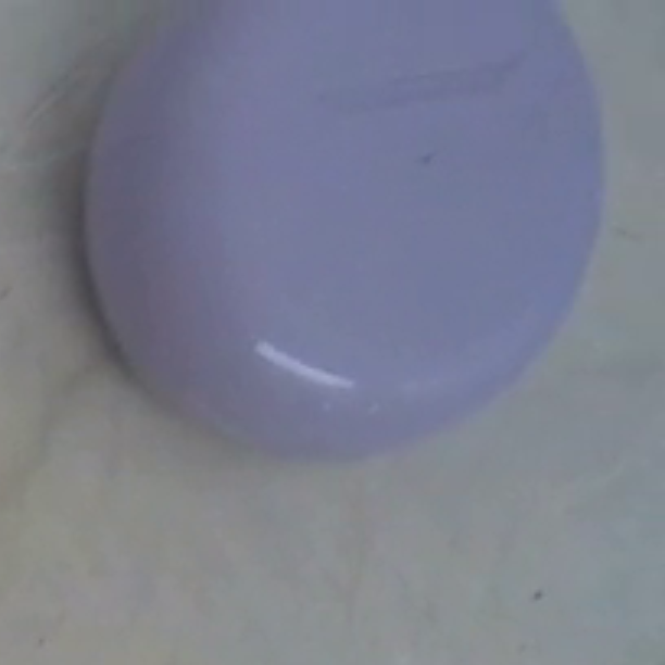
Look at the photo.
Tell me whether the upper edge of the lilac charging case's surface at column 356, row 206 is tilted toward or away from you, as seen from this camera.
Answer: away from me
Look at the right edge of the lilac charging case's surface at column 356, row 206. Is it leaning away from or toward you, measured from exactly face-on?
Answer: away from me
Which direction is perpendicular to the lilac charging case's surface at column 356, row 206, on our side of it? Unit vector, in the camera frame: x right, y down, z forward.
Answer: x=0.58, y=-0.14, z=-0.80
